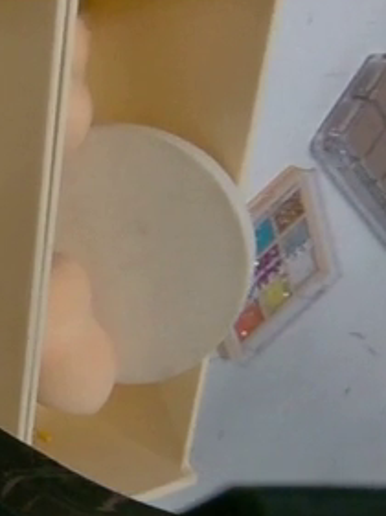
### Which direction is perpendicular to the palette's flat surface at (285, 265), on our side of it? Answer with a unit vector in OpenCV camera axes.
(0.76, 0.29, -0.58)

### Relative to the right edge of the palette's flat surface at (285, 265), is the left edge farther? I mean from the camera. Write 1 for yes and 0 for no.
0

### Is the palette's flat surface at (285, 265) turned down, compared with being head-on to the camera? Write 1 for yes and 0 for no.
1

